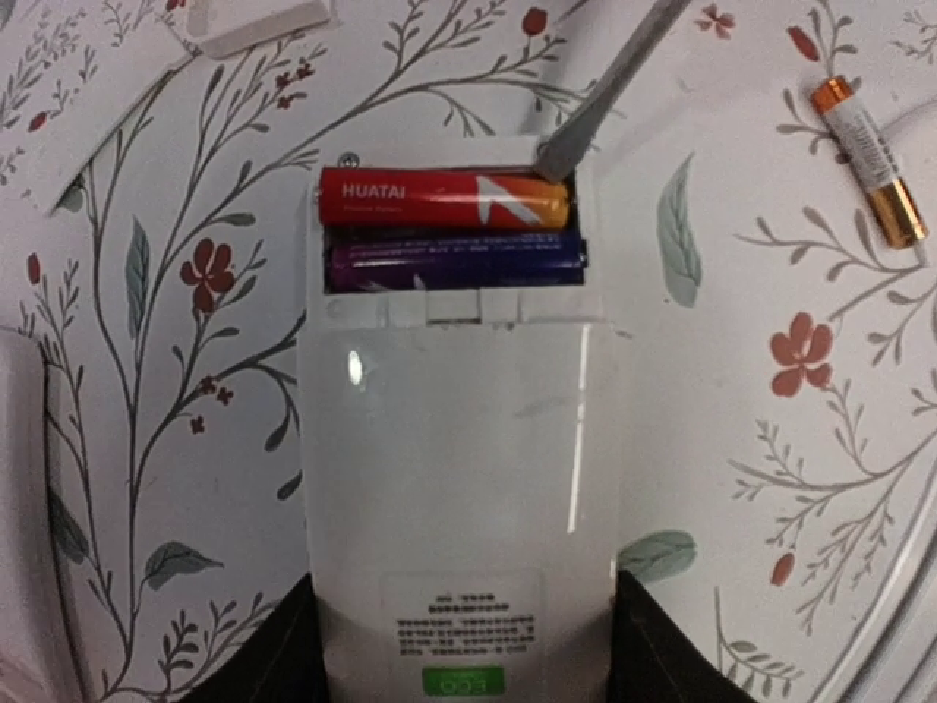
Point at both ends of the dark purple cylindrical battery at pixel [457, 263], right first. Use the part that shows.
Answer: [586, 259] and [327, 270]
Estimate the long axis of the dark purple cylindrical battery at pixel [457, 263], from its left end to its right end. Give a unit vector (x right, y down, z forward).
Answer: (1.00, -0.04, 0.00)
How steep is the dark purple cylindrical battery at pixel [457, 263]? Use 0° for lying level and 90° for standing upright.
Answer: 4°
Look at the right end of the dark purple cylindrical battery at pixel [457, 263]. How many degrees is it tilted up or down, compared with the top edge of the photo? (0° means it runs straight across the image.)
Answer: Up by 2°
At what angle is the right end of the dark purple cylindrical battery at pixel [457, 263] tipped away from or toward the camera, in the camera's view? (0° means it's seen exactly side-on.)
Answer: Toward by 1°
